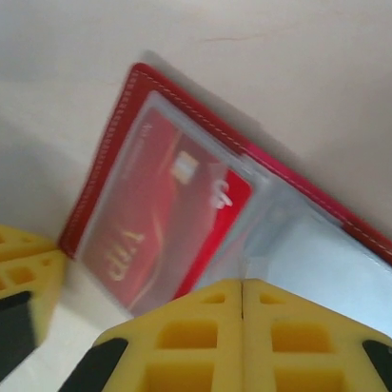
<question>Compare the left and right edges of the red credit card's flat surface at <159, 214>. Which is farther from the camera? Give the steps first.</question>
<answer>Normal (right, down, forward): [-0.51, 0.16, -0.85]
Result: left</answer>
